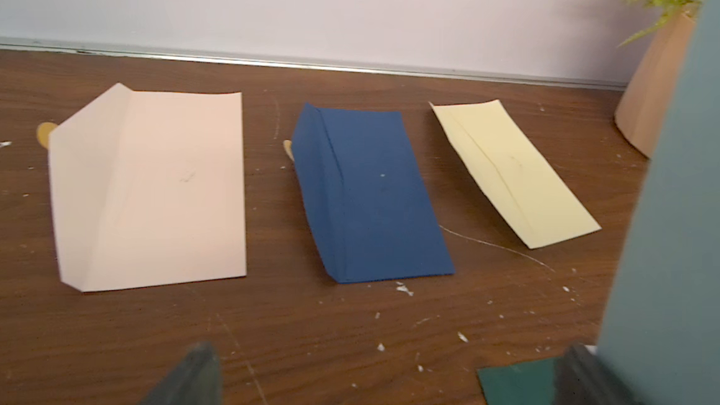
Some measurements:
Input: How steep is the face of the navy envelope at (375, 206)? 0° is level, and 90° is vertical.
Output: 1°
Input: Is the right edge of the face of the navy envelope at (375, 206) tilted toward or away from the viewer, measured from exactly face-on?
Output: Away
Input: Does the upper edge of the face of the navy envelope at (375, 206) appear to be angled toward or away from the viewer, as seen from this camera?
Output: Away
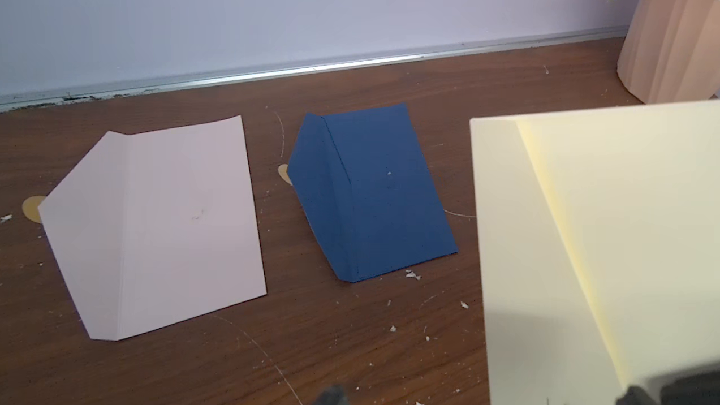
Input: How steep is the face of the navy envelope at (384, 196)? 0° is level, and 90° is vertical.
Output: 1°
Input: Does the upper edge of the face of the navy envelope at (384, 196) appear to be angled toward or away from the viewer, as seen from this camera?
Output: Away
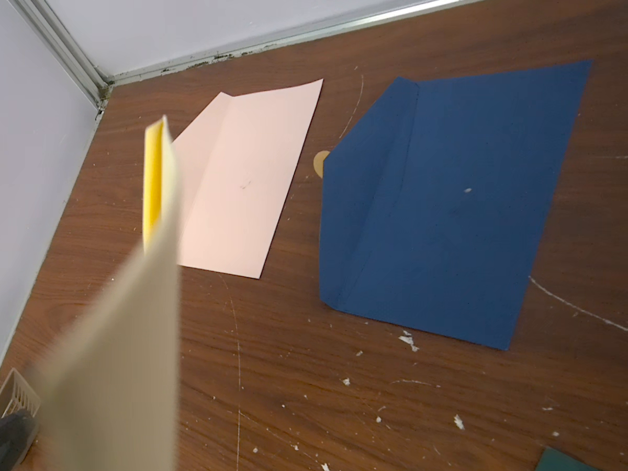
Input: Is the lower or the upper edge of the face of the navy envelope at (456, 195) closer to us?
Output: Lower
